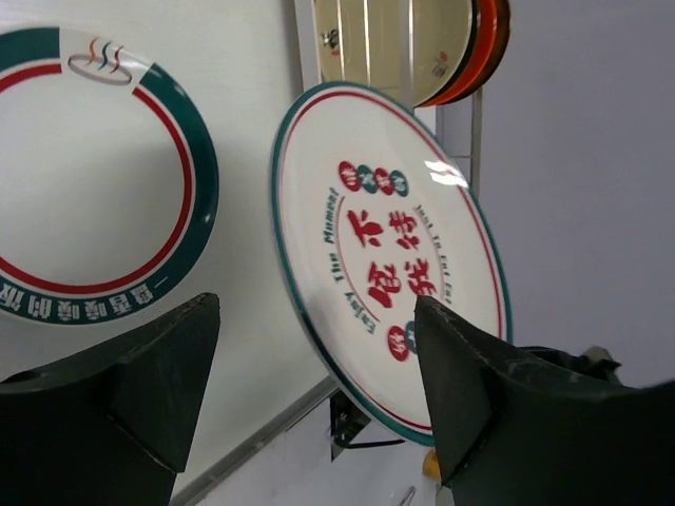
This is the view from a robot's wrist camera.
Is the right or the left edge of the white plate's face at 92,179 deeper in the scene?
Right
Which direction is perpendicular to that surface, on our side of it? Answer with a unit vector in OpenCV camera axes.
x=0.80, y=0.17, z=-0.58
